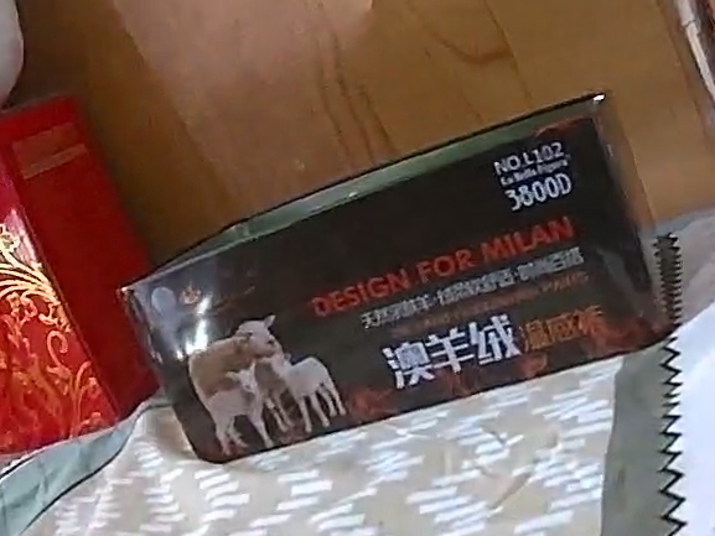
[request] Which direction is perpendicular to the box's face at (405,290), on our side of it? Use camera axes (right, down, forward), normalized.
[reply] [-0.29, 0.27, -0.92]
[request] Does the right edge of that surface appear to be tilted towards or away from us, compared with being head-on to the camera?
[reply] towards us
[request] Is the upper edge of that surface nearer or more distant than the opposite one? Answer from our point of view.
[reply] nearer
